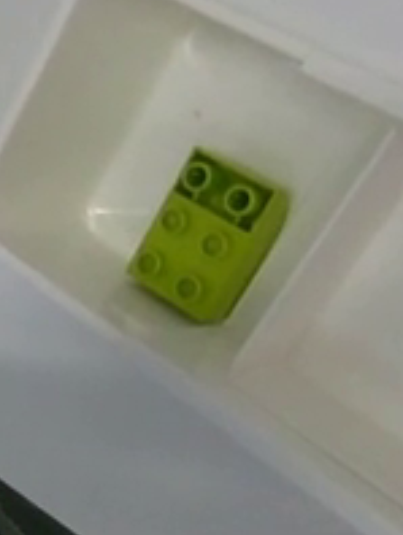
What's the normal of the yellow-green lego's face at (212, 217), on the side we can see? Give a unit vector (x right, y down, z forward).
[-0.40, -0.02, -0.92]
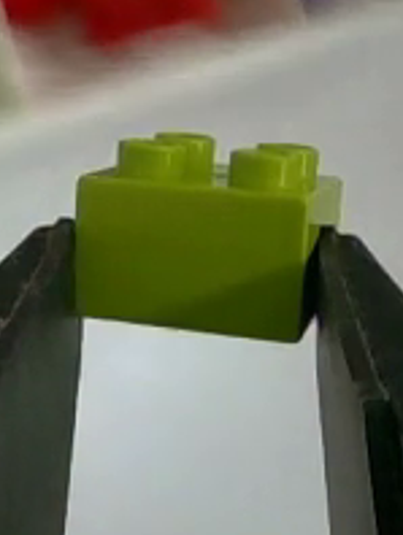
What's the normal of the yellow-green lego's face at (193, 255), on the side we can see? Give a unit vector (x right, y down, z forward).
[-0.15, 0.24, -0.96]
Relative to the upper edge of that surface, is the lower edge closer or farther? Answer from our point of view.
Farther
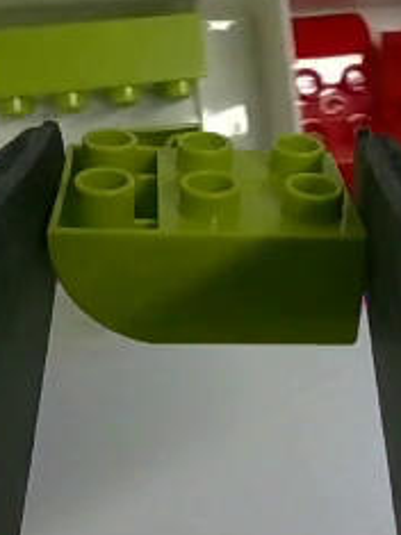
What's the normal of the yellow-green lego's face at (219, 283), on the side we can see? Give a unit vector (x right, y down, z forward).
[0.04, 0.59, -0.81]
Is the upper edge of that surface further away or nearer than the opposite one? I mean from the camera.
Nearer
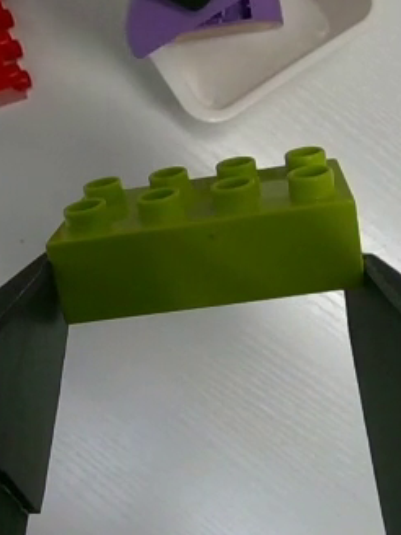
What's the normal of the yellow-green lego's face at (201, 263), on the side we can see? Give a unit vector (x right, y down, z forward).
[-0.06, 0.42, -0.90]
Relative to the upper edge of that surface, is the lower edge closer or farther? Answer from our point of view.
Farther
